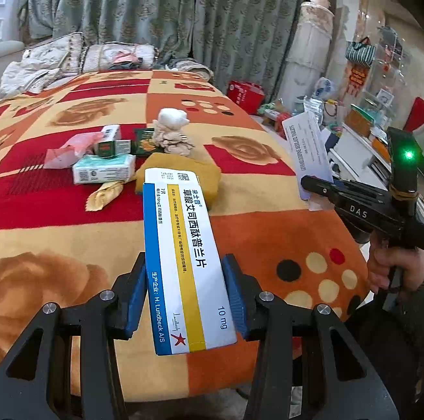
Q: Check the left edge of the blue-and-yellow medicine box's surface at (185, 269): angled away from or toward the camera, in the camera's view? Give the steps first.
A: Normal (right, down, forward): (0.26, -0.61, -0.75)
Result: toward
